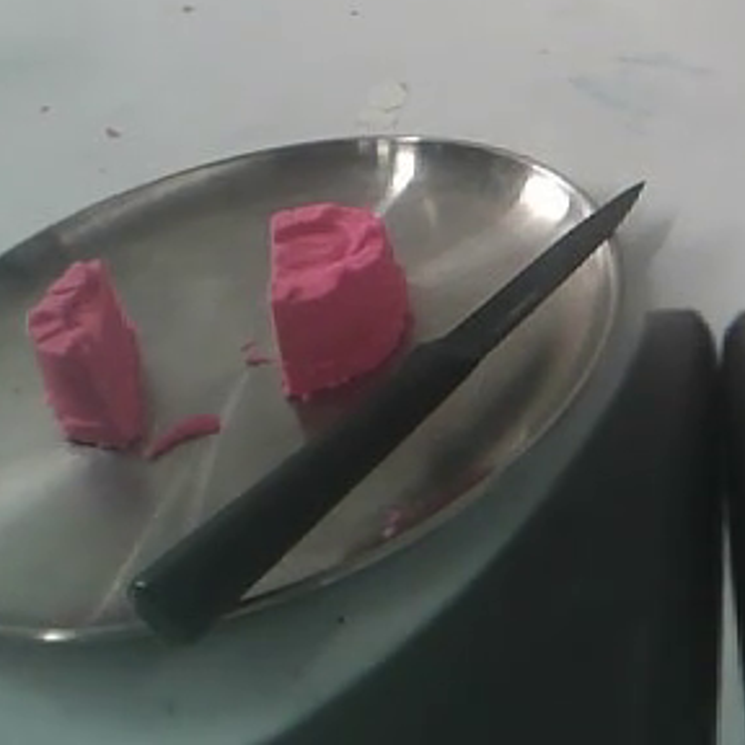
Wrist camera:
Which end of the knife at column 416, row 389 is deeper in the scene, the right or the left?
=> Right
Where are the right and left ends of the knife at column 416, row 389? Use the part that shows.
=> column 644, row 186 and column 148, row 627
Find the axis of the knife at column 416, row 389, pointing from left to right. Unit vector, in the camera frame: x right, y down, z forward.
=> (0.63, -0.53, 0.57)
